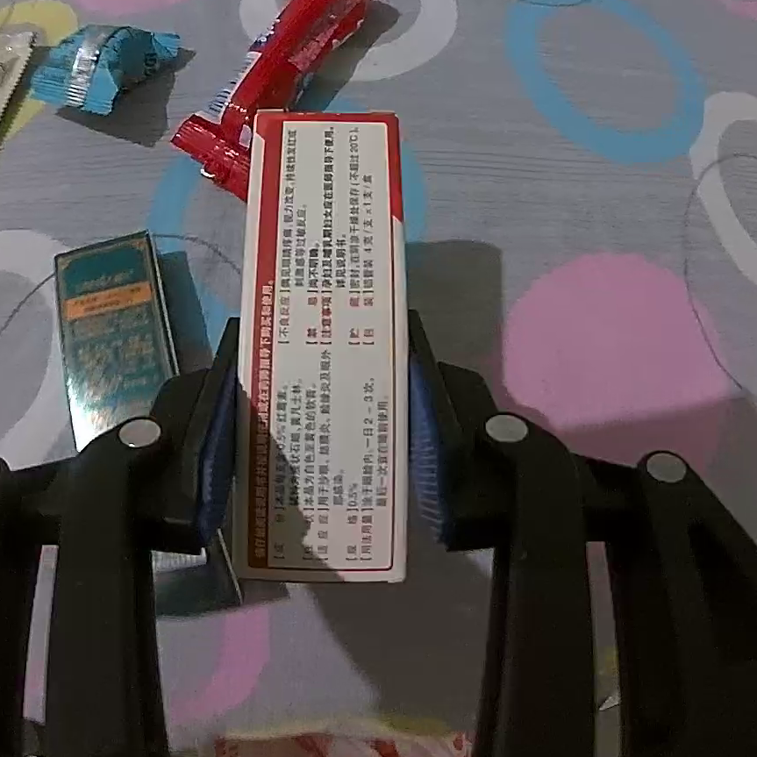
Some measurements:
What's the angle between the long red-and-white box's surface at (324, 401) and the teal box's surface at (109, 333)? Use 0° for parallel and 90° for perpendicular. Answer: 7°.
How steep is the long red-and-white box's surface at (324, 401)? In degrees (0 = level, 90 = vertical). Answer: 5°.
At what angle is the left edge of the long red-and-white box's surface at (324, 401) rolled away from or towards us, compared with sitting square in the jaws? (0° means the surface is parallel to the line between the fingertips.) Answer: Towards us by 3°.
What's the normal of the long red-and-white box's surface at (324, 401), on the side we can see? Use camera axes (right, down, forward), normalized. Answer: [0.15, -0.11, -0.98]
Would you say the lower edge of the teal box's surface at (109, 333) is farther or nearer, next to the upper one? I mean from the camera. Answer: Nearer.
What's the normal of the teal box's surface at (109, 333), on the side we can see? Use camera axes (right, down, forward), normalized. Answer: [0.08, -0.21, -0.98]
